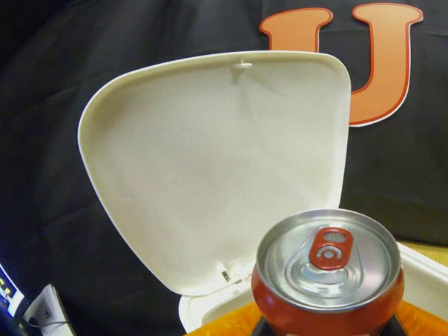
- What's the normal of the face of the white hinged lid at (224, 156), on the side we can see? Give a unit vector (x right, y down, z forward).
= (0.34, 0.26, -0.90)
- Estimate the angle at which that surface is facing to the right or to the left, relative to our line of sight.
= To the right by 20 degrees
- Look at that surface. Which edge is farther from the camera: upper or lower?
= The lower edge
